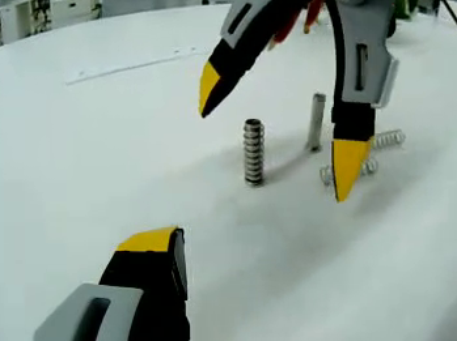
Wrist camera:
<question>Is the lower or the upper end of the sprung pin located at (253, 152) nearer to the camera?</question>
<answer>upper</answer>
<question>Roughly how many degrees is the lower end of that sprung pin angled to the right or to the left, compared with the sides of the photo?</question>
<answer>0 deg</answer>
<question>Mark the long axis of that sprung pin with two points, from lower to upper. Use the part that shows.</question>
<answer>(254, 186) and (254, 119)</answer>
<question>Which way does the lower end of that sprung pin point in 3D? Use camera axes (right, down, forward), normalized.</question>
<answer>x=0.05, y=0.76, z=0.65</answer>
